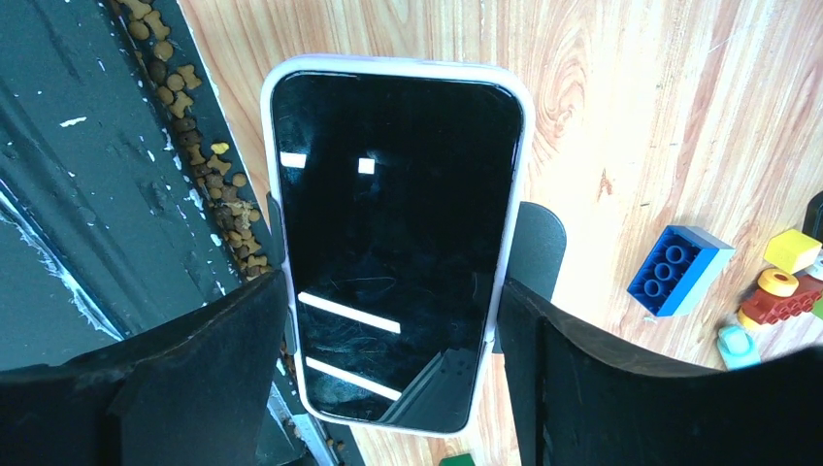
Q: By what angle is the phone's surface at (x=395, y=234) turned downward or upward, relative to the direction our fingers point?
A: up by 22 degrees
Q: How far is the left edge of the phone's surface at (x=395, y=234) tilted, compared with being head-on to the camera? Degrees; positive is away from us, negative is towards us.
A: 15
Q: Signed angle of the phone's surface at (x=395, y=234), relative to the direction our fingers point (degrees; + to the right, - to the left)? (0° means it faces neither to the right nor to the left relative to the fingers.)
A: -12
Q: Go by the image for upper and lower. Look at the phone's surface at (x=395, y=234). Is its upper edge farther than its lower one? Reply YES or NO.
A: NO
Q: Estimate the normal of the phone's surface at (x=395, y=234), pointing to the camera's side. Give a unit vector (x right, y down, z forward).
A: x=-0.19, y=0.48, z=-0.86
